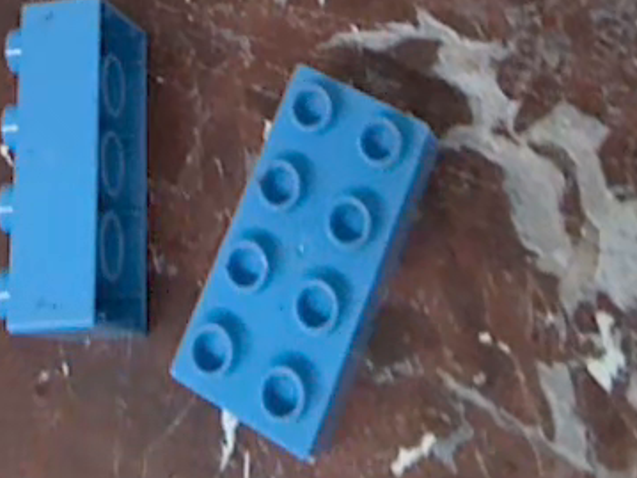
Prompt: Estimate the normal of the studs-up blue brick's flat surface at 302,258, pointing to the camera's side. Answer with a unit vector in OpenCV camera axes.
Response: x=-0.21, y=-0.11, z=-0.97

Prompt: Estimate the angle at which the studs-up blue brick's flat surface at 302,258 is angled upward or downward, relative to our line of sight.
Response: up by 6°

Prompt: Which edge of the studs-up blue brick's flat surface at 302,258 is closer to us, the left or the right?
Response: right

